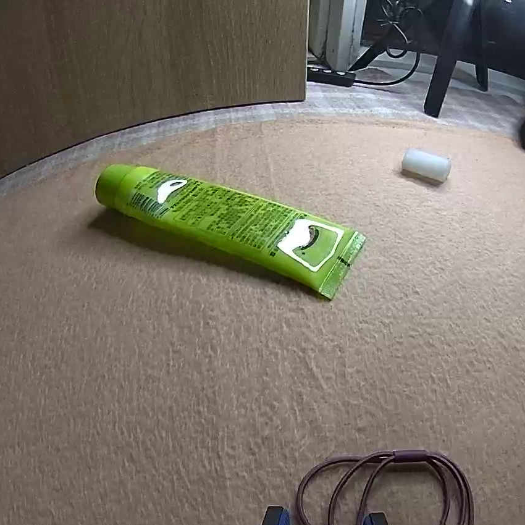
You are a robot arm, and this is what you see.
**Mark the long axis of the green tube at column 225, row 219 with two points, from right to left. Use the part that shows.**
column 351, row 272 and column 97, row 180

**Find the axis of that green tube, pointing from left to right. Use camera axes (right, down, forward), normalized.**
x=0.87, y=0.39, z=-0.30

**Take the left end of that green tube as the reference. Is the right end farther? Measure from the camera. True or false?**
False.

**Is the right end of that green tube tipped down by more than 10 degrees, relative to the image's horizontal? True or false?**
True.

